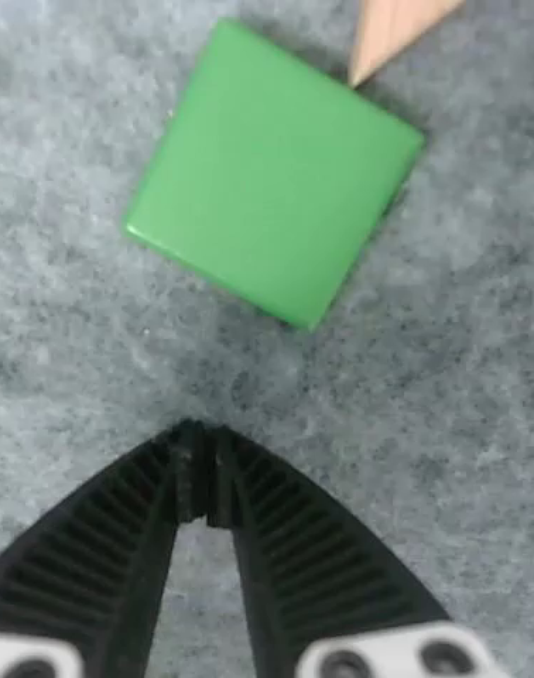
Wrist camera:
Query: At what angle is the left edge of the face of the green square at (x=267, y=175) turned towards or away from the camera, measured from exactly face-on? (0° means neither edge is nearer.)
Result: 4 degrees towards the camera
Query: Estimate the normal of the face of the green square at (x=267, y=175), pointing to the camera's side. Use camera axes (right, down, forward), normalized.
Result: x=0.08, y=0.27, z=-0.96
